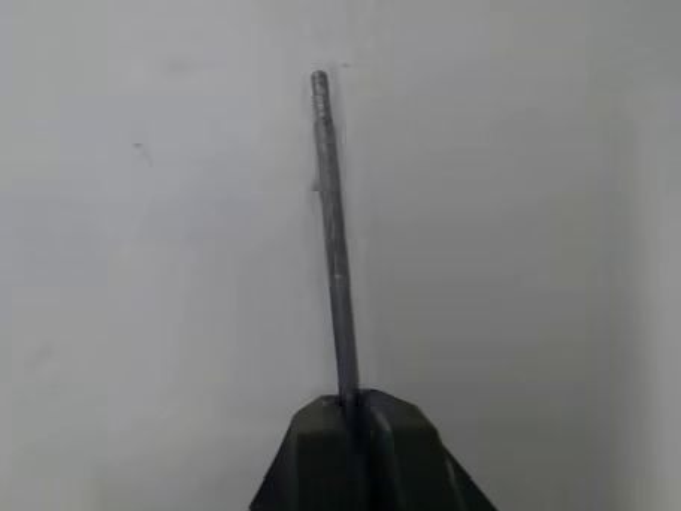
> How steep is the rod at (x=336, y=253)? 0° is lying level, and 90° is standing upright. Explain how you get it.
Ends: lower (x=353, y=420); upper (x=319, y=71)
Axis, upper to lower (right, down, forward): [0.10, 0.99, -0.11]
Up: [0.11, -0.07, -0.99]
Result: 3°
